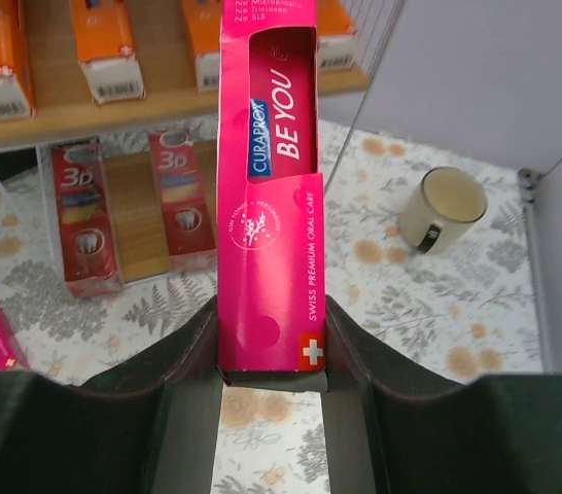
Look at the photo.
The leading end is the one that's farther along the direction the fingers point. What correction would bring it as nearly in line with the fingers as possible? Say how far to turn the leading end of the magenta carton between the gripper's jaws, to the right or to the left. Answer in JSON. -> {"turn": "right", "degrees": 1}
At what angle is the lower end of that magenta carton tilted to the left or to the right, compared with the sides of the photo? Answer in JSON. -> {"direction": "right", "degrees": 1}
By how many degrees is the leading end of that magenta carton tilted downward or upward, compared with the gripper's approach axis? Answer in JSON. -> {"direction": "up", "degrees": 22}
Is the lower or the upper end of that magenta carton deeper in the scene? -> upper
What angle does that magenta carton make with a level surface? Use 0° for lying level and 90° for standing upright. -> 11°
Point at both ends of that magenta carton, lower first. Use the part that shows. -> column 270, row 378 and column 266, row 0
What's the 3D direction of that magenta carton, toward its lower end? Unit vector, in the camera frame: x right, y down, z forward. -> (0.02, 0.95, -0.32)
